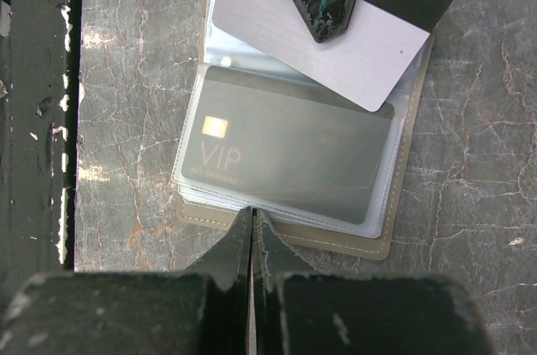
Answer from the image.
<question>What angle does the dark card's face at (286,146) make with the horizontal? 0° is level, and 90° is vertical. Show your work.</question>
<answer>Normal (right, down, forward): [-0.16, 0.06, -0.99]
Up: [-0.18, 0.10, -0.98]
Result: 2°</answer>
